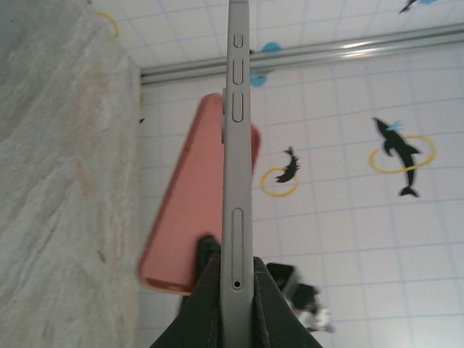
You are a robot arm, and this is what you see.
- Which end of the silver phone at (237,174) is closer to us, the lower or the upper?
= The lower end
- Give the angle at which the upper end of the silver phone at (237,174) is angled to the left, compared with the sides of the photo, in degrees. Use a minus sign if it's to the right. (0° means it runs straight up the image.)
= 0
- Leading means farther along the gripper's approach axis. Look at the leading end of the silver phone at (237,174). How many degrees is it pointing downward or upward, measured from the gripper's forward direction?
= 40° upward
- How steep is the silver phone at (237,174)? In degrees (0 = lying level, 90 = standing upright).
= 3°
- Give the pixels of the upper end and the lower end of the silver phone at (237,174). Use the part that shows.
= (236,0) and (237,347)
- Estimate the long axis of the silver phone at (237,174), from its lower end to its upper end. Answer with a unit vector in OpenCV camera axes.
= (0.00, -0.92, 0.38)
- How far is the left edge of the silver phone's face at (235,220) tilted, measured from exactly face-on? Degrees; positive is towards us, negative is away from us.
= 6
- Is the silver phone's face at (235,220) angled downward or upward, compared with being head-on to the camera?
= Upward
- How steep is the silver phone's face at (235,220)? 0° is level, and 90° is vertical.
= 77°
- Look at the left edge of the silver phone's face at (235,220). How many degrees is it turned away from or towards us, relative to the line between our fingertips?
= 6° towards us
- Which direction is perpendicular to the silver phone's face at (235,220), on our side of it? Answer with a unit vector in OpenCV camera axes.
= (0.10, -0.38, -0.92)
